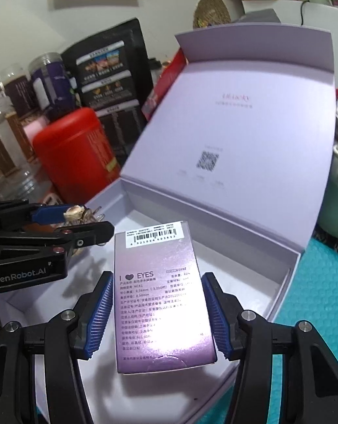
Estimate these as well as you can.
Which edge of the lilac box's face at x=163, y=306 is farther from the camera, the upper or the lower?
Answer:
upper
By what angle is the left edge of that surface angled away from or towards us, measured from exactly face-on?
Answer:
5 deg away
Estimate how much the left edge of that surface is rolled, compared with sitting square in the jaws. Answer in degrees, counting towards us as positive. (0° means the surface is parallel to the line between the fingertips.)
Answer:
-7
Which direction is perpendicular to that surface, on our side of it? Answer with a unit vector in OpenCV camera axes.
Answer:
x=-0.07, y=-0.66, z=-0.75
